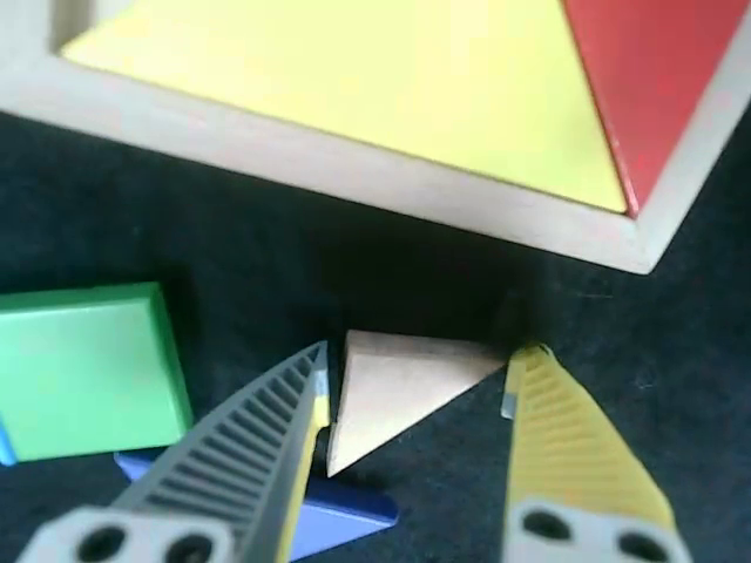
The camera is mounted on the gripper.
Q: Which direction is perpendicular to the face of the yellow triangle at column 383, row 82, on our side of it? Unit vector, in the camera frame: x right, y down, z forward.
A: x=0.08, y=0.44, z=-0.89
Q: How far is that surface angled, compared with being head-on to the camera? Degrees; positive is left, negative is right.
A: -5
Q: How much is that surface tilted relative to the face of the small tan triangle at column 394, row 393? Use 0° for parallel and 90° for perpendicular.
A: 3 degrees
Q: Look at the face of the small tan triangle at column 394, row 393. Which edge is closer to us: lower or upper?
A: the upper edge
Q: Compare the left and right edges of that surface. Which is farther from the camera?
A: the right edge
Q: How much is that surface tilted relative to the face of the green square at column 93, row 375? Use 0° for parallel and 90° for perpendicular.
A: 3 degrees
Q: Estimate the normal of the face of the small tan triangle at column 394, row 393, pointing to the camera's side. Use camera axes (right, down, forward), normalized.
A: x=0.11, y=0.47, z=-0.87
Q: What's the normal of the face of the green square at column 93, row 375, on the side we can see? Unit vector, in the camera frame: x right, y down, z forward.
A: x=0.09, y=0.43, z=-0.90
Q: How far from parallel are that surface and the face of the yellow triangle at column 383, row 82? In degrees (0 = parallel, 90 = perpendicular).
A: 1 degree
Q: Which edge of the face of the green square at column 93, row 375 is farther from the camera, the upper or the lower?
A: the lower edge
